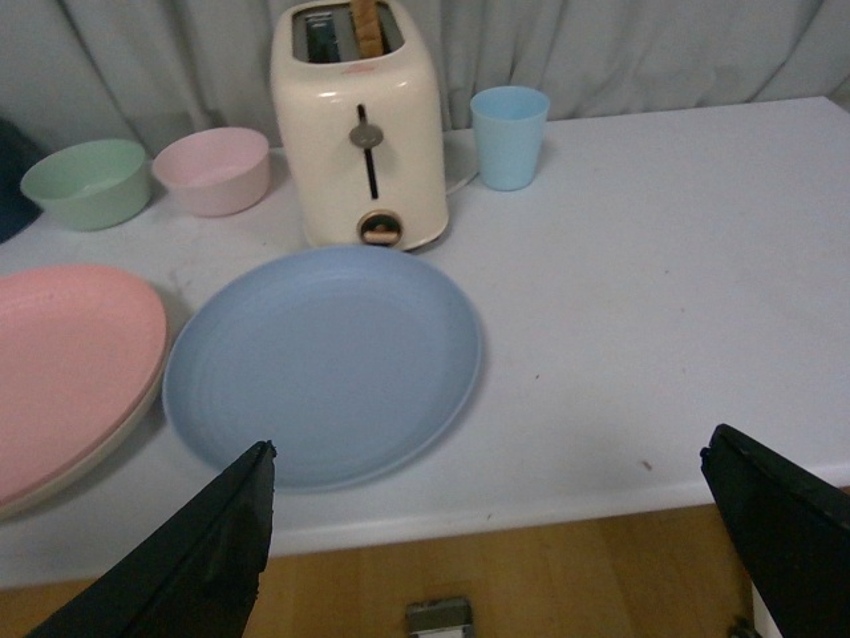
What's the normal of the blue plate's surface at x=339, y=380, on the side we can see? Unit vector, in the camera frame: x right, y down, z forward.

(-0.04, -0.69, -0.72)

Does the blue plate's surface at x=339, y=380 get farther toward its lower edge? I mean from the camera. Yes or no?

No

